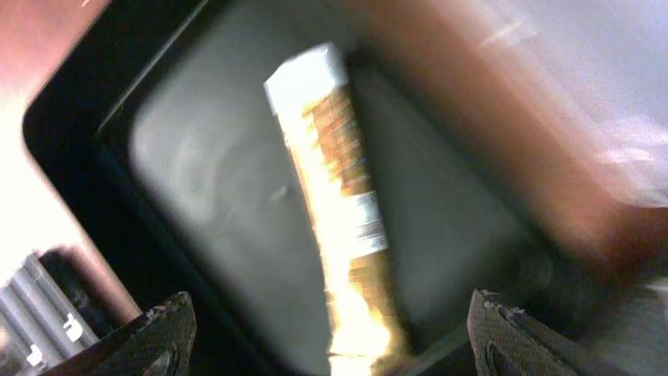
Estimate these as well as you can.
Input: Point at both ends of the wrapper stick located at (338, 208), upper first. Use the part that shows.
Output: (299, 50) and (380, 374)
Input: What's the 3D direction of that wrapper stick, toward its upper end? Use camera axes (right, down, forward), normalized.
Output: (-0.24, -0.97, 0.01)
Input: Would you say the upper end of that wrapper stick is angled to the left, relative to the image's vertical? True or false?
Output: true
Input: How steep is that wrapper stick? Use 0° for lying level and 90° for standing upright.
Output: 1°
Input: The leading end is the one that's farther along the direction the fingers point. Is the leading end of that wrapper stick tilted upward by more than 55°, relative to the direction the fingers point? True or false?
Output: true
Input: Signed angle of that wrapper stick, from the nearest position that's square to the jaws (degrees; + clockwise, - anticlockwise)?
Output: -16
